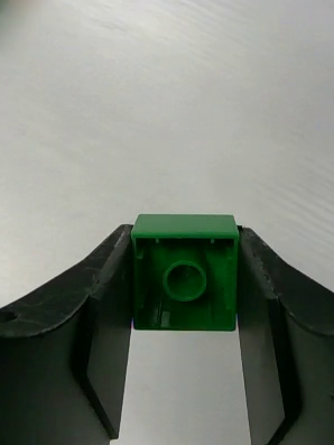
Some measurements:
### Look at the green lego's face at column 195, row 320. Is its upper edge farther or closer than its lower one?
closer

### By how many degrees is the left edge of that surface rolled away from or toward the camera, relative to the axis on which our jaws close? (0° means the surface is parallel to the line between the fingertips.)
1° toward

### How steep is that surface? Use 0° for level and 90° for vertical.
3°

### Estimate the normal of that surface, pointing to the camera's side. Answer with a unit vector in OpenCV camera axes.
x=-0.04, y=0.20, z=-0.98

